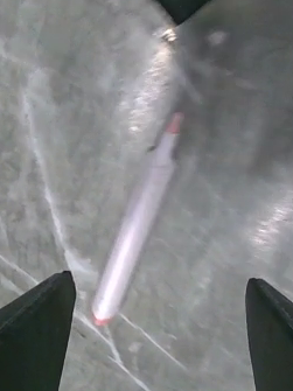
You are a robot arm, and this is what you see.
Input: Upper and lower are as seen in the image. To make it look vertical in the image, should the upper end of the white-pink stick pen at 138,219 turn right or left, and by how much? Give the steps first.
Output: Ends: upper 179,113; lower 98,325
Result: Turn it left by 21 deg.
